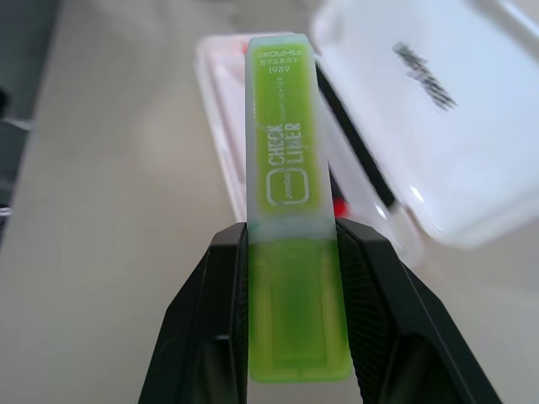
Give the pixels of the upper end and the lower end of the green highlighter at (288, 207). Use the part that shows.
(276, 35) and (300, 382)
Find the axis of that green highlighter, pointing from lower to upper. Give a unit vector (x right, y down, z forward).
x=-0.05, y=-0.93, z=0.36
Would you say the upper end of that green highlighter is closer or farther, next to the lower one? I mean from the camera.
Farther
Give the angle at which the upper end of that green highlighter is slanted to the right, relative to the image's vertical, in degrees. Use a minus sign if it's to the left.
-4
